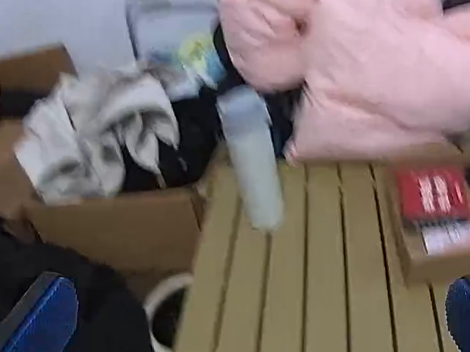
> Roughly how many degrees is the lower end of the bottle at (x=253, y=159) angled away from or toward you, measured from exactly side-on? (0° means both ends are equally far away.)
36 degrees away
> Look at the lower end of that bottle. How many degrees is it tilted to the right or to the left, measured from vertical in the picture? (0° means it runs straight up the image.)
12 degrees right
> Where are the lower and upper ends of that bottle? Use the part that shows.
(x=268, y=231) and (x=237, y=87)
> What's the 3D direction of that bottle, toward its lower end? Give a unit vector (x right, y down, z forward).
[0.20, 0.78, 0.60]
